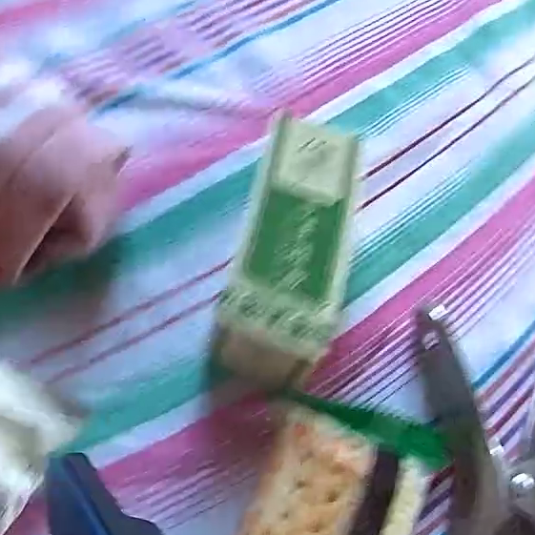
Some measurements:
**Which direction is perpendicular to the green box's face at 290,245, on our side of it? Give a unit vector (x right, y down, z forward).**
[0.16, -0.45, -0.88]

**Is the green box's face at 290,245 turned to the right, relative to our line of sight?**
yes

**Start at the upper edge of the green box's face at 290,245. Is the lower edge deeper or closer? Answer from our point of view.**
closer

